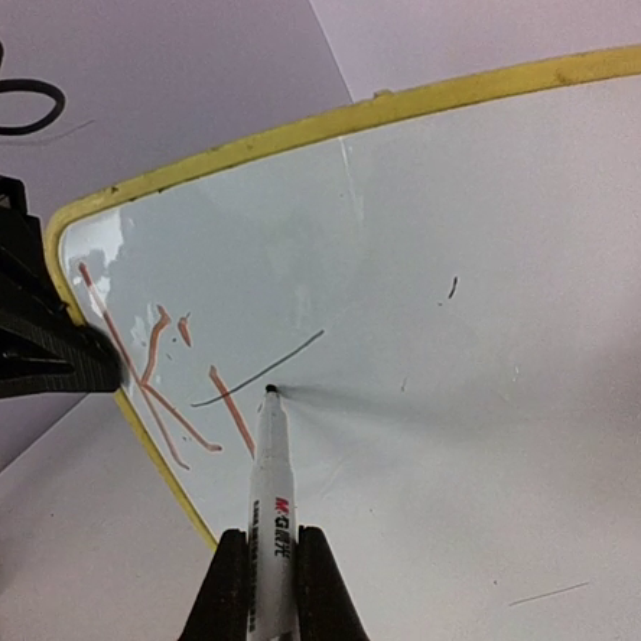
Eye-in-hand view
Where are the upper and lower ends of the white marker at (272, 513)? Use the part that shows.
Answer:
(272, 386) and (272, 640)
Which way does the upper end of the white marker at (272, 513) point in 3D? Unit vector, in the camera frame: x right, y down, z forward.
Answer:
(-0.09, -0.39, 0.92)
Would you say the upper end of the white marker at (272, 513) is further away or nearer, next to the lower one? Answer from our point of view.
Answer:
further away
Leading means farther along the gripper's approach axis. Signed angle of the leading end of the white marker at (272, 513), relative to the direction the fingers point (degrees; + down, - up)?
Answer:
6
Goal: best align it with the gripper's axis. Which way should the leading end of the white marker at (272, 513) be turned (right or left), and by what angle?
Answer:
0°
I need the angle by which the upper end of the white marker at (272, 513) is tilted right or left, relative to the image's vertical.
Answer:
0°
